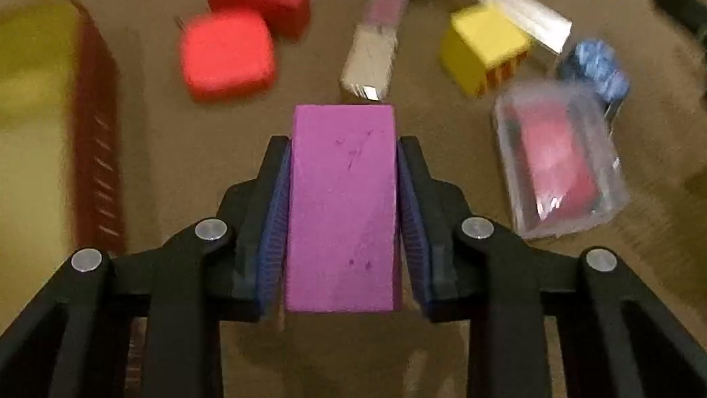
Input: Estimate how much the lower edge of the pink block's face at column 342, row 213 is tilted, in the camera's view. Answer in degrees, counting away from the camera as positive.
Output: -13
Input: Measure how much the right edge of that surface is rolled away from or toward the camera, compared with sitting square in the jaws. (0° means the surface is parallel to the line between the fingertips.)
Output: 4 degrees toward
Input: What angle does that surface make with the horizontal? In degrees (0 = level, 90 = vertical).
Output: 5 degrees
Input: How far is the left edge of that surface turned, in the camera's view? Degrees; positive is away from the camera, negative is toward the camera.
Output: 3
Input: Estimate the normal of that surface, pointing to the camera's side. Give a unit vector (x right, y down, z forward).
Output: x=-0.03, y=-0.25, z=-0.97
